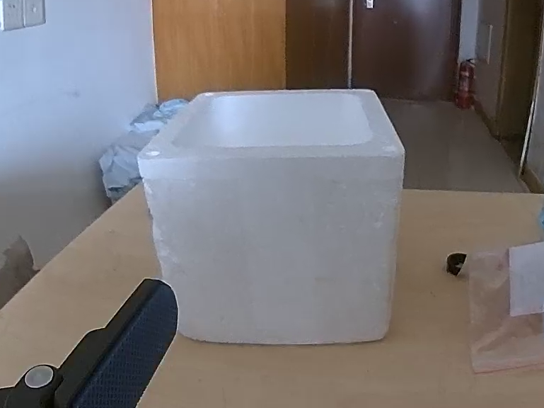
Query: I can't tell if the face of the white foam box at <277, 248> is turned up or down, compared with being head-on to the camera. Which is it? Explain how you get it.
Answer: Normal (right, down, forward): (-0.11, 0.46, -0.88)
Result: down
